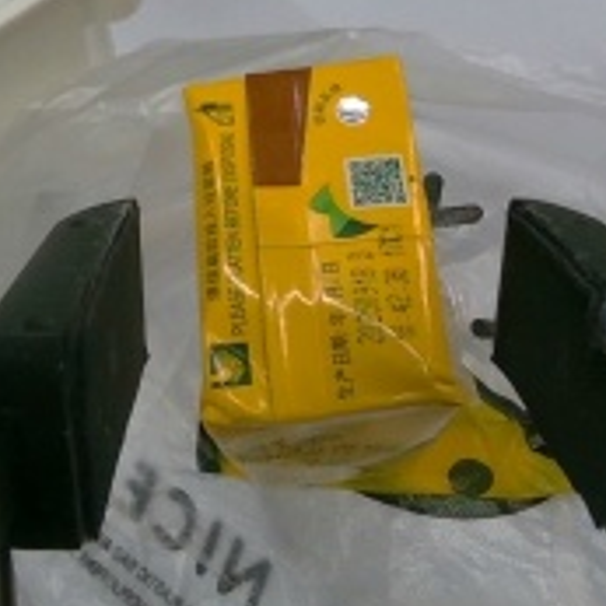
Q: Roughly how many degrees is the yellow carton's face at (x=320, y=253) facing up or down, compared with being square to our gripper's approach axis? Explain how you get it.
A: Normal (right, down, forward): x=-0.05, y=-0.29, z=-0.96
Fingers: x=-0.03, y=-0.39, z=0.92
Result: 40 degrees up
